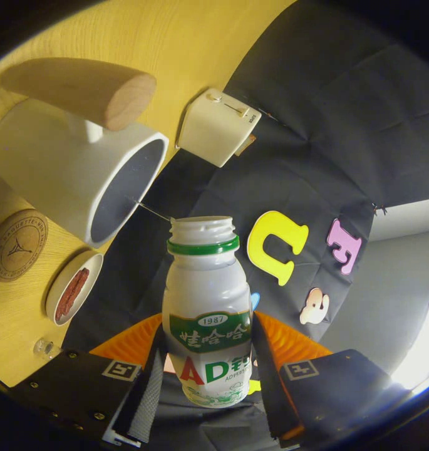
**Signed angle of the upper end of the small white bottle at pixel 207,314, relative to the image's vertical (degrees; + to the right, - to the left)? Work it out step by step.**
Ends: upper 202,216; lower 215,407
Result: -4

